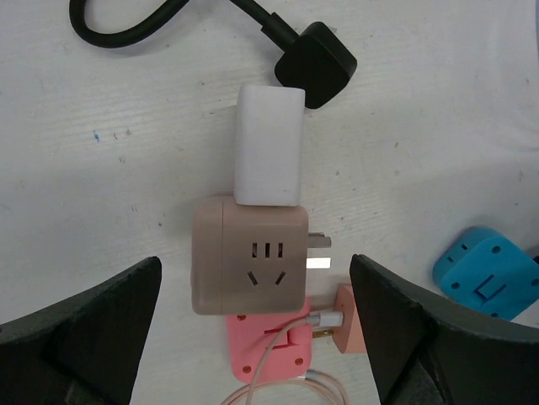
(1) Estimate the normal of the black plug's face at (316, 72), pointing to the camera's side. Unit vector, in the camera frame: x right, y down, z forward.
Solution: x=-0.39, y=0.68, z=-0.62
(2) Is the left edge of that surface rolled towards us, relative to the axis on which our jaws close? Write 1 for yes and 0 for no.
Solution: 0
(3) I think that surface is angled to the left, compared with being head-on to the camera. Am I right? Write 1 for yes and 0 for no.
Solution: 1
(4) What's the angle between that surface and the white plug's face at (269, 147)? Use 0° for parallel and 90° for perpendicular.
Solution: 49 deg.
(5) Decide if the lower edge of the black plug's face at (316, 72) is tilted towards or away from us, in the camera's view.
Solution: Away.
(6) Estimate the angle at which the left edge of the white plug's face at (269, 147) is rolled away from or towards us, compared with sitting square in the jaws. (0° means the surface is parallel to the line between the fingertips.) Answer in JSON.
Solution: {"direction": "towards", "degrees": 7}
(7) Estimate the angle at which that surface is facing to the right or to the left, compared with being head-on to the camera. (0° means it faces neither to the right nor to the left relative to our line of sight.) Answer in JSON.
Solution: {"direction": "right", "degrees": 7}
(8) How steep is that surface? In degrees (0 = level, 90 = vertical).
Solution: 4 deg.
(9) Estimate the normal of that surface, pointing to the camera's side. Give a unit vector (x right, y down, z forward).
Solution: x=0.11, y=0.14, z=-0.98
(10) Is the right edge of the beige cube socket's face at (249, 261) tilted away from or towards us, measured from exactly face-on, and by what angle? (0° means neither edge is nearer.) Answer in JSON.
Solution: {"direction": "away", "degrees": 3}
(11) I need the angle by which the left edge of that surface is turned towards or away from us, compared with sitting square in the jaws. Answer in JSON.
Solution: {"direction": "towards", "degrees": 7}
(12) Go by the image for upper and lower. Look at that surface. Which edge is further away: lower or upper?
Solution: The lower edge.
